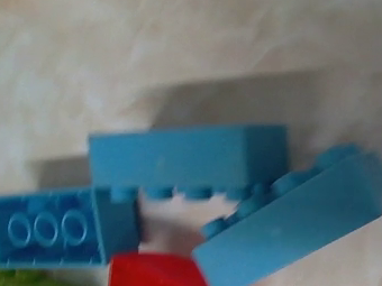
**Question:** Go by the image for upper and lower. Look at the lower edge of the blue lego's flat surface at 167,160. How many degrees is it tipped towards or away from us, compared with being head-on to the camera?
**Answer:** Away by 5 degrees.

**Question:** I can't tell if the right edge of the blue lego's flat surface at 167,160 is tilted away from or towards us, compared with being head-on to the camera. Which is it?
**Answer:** Towards.

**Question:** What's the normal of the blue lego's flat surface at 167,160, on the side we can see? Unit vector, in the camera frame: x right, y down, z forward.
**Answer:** (-0.58, 0.03, -0.82)

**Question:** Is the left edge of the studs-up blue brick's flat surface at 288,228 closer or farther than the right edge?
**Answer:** Farther.

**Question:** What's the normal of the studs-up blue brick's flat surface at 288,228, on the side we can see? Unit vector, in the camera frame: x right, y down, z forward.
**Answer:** (-0.59, 0.05, -0.81)

